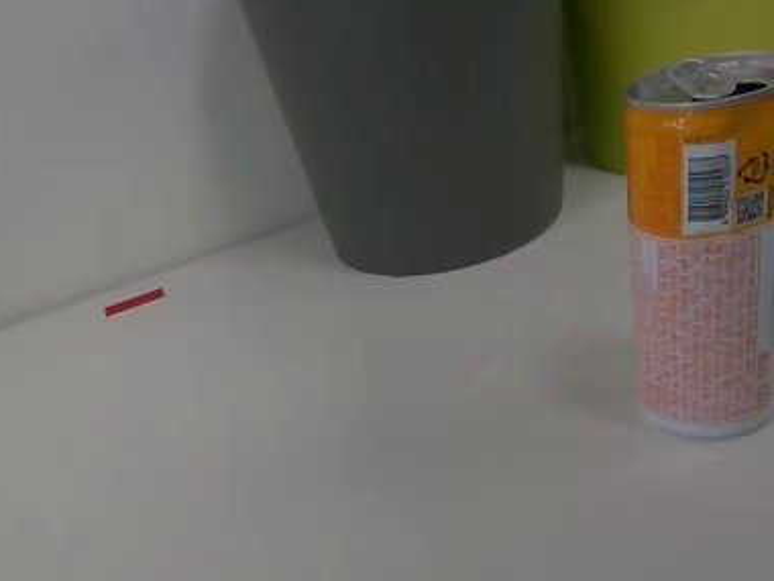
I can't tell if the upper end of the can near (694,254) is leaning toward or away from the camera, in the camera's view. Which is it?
Toward the camera.

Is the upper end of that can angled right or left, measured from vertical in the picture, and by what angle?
Left by 3°.

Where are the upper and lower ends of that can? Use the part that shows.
(684,60) and (703,437)

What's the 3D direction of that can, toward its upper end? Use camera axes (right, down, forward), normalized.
(-0.24, -0.88, -0.40)

